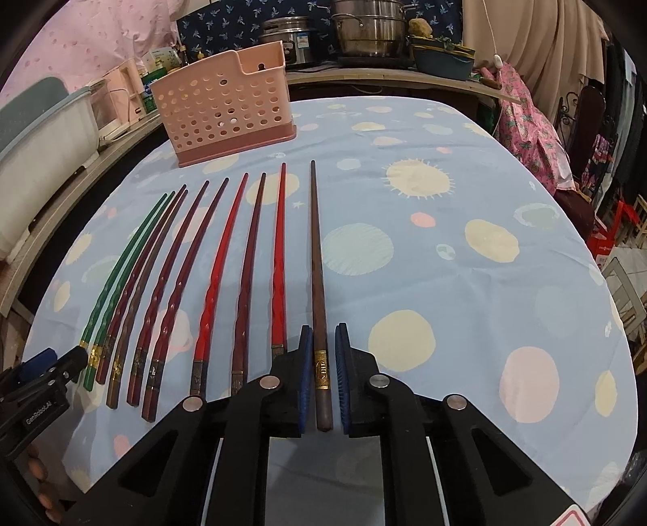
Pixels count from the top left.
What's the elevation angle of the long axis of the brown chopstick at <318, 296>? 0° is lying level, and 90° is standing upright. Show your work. Ends: upper <312, 160>; lower <325, 432>
Axis, lower to upper (right, down, forward): (-0.05, -0.75, 0.65)
Up: (-0.11, -0.64, -0.76)
Result: 1 degree
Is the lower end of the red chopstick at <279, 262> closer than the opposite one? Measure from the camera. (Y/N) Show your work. Ends: lower <279, 362>; upper <283, 163>
Axis, upper to lower (right, down, forward): (0.10, 0.75, -0.65)
Result: Y
